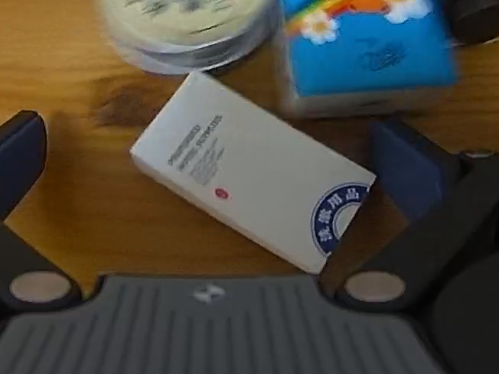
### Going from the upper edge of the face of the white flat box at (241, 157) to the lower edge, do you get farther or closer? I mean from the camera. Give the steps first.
Normal (right, down, forward): [0.03, -0.26, -0.96]
Result: closer

